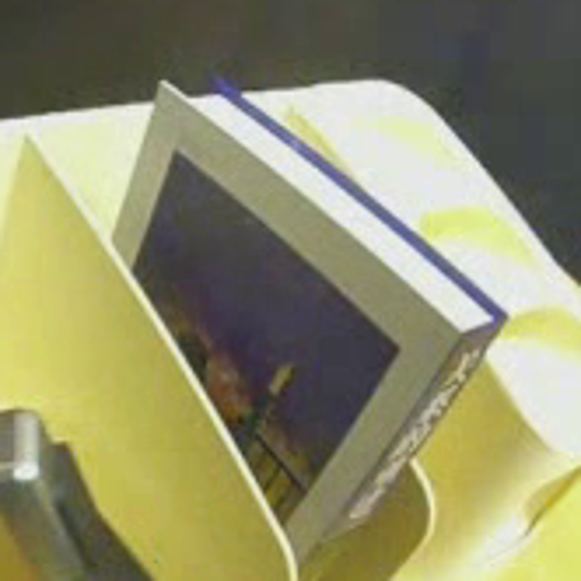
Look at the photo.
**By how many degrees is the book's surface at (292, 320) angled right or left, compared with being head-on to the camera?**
47° left

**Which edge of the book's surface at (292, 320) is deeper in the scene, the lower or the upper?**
Lower

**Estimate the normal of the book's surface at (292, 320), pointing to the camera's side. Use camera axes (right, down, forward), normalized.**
(-0.71, 0.21, -0.67)

